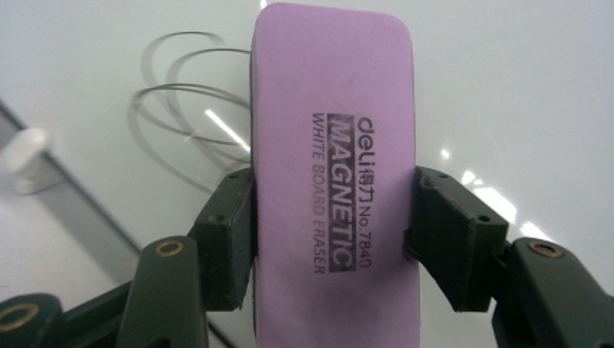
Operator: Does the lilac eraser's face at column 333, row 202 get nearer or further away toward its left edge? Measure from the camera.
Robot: Nearer
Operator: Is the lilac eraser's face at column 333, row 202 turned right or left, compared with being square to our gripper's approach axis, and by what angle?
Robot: Right by 7°
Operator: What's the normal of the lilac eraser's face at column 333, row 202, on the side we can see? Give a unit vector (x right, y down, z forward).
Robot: (0.13, 0.04, -0.99)
